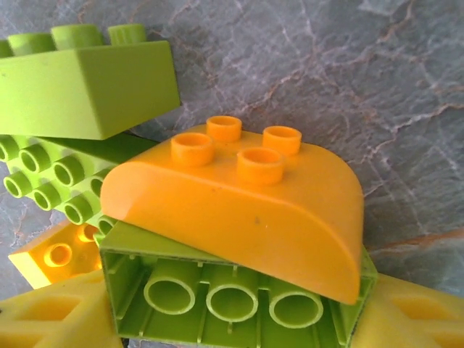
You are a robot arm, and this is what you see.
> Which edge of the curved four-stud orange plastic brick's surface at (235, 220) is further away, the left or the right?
left
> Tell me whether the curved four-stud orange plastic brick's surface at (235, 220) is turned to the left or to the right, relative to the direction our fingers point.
left
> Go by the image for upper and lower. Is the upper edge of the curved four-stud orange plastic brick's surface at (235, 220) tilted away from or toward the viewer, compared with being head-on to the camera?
toward
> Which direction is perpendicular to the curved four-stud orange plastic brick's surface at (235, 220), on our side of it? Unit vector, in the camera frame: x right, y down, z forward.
x=-0.39, y=0.33, z=-0.86
